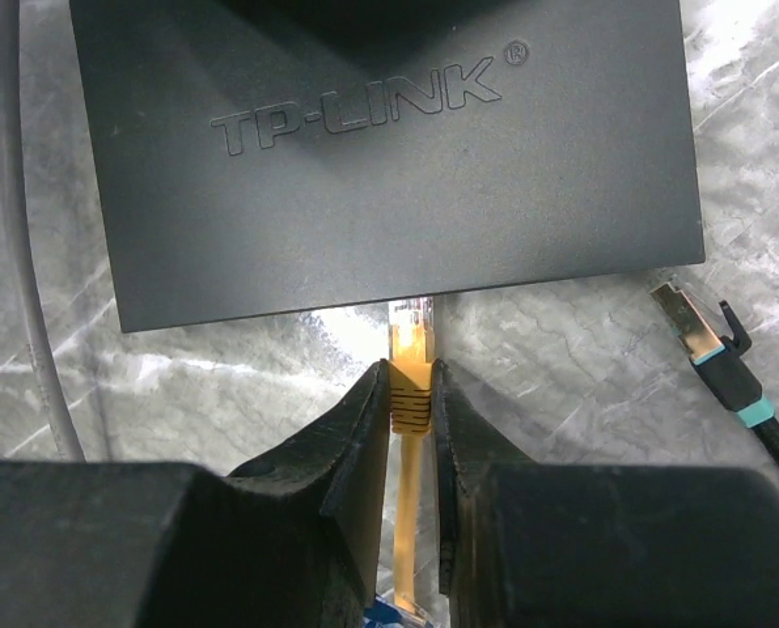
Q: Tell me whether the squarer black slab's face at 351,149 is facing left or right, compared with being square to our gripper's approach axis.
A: Left.
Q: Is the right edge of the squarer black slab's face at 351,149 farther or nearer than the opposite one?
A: Nearer.
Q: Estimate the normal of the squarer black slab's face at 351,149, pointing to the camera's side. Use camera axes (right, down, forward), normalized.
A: (-0.28, 0.11, -0.95)
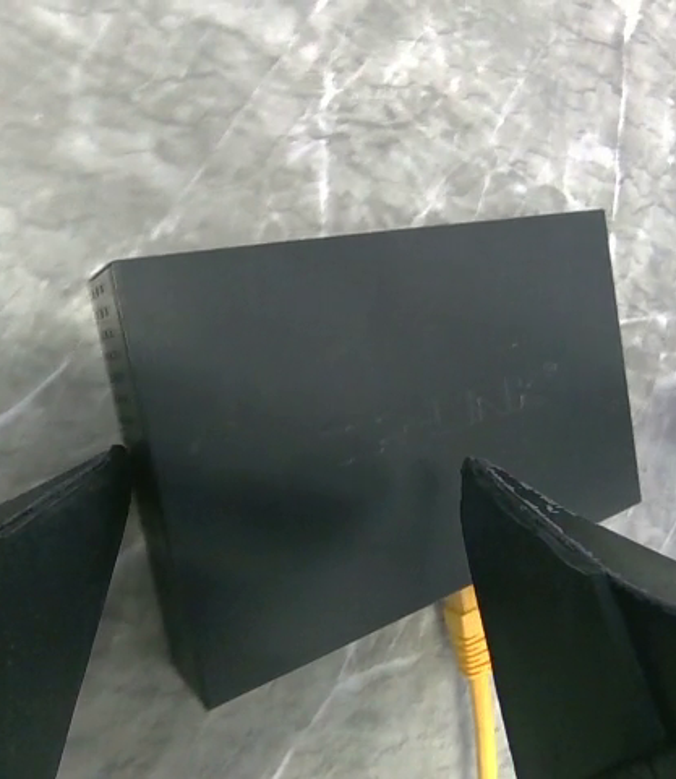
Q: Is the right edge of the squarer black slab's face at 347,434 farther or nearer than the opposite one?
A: Farther.
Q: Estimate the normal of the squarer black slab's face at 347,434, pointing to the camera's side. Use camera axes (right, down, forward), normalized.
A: (0.52, 0.00, -0.85)
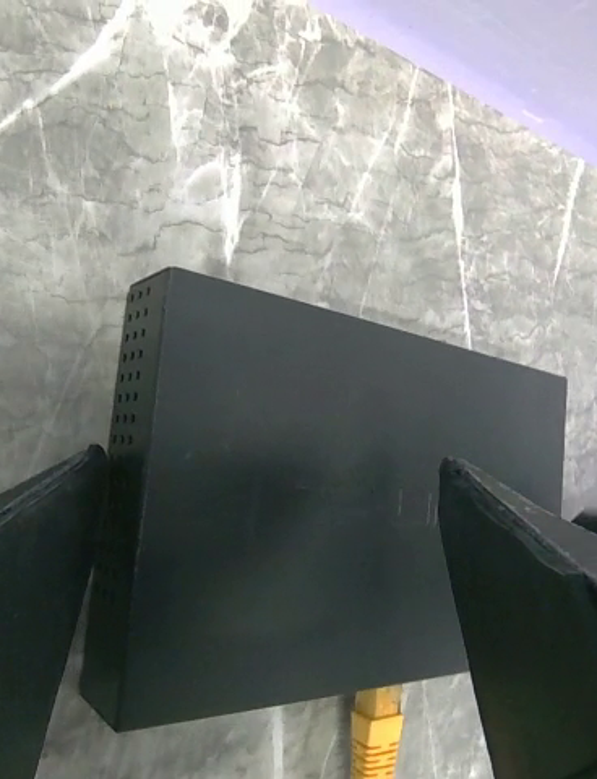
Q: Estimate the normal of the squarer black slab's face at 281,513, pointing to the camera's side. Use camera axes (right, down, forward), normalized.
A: (0.60, -0.05, -0.80)
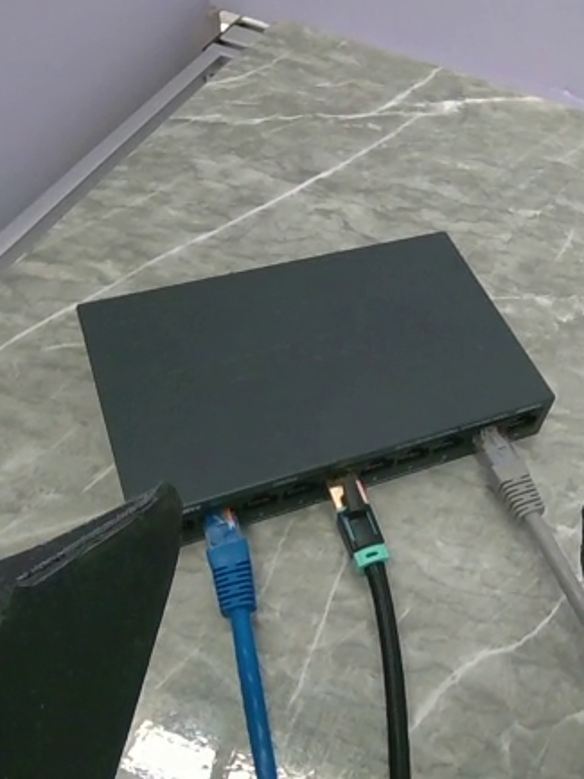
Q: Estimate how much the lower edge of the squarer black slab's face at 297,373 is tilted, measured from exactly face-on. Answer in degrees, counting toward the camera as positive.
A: 39
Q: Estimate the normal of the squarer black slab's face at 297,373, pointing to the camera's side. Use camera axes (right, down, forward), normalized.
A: (0.00, -0.61, -0.79)
